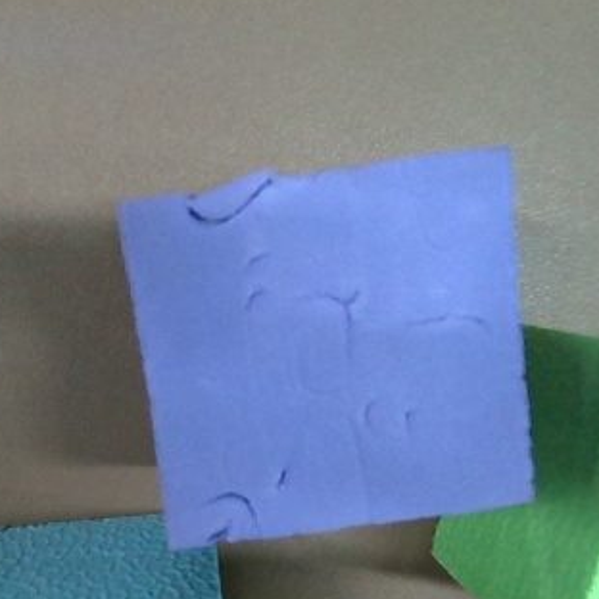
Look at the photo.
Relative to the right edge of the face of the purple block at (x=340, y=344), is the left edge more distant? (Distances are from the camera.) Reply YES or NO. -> NO
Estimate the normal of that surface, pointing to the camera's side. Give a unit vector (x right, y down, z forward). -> x=0.15, y=0.04, z=-0.99
